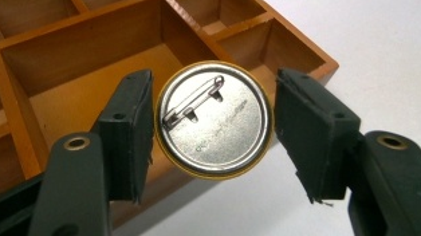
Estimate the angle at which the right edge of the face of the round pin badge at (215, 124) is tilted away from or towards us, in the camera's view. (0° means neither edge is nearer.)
7 degrees away
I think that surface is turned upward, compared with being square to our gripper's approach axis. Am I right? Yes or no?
yes
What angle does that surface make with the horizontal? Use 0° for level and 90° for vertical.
19 degrees
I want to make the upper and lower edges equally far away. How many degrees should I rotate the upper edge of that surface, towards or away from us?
turn it 9 degrees towards us
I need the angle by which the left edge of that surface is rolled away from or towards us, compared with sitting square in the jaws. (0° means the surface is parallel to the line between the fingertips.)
1 degree towards
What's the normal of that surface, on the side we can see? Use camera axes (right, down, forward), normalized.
[0.11, -0.17, -0.98]
